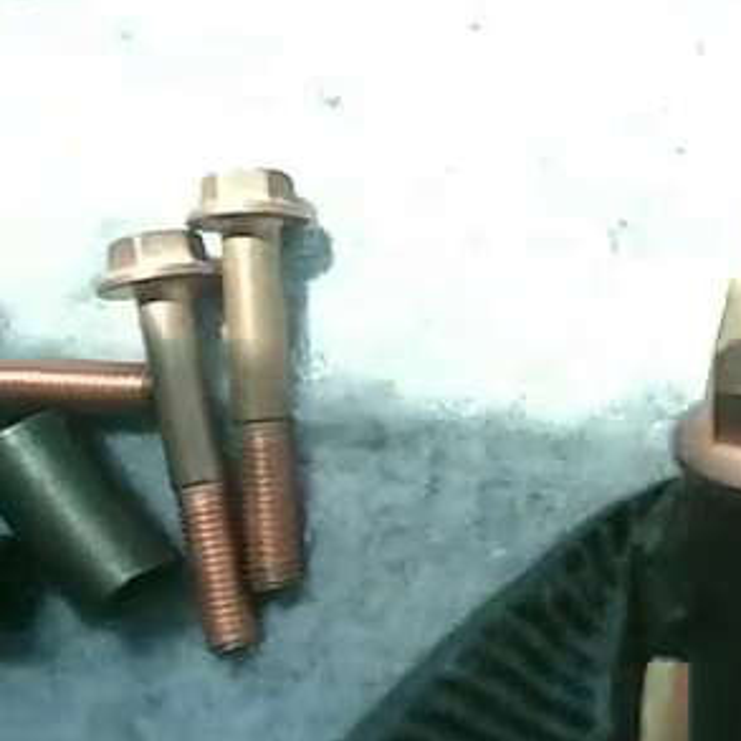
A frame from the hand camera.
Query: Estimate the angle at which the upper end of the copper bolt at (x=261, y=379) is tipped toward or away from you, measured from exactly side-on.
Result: 2° away
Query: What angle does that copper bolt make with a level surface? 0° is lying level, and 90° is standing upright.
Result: 7°
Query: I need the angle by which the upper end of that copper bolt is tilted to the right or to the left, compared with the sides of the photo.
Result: 5° left
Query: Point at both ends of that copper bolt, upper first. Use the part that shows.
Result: (x=244, y=170) and (x=278, y=590)
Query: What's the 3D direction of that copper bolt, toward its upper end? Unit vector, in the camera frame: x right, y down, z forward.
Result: x=-0.09, y=-1.00, z=0.04
